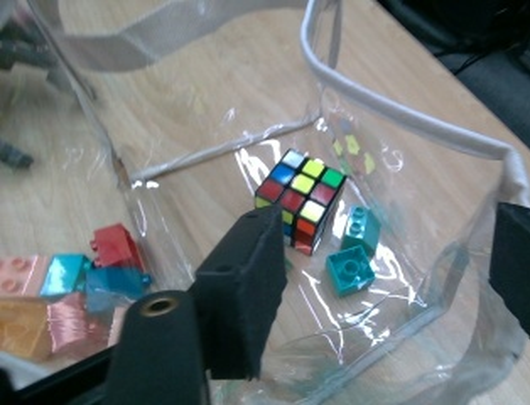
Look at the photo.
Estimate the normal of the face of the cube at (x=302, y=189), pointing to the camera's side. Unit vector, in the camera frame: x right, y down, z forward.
x=0.00, y=-0.53, z=-0.85
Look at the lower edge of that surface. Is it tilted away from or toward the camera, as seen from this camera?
toward
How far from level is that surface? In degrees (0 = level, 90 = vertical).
1 degree
